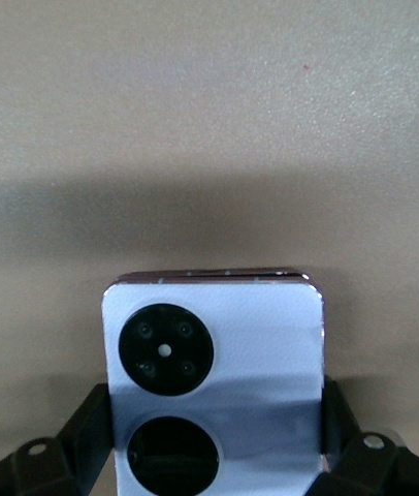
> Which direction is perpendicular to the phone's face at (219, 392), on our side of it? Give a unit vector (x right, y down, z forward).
x=-0.09, y=0.10, z=-0.99
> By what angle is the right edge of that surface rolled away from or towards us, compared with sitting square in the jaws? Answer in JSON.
{"direction": "towards", "degrees": 1}
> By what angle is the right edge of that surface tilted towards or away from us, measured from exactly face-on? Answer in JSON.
{"direction": "towards", "degrees": 4}
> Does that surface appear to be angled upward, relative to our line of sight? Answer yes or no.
No
